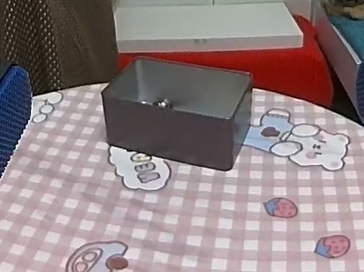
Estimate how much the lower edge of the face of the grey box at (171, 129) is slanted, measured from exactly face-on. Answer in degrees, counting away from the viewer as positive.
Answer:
36
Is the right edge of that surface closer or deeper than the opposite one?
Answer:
closer
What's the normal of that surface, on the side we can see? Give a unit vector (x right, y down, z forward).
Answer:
(-0.35, 0.56, -0.75)
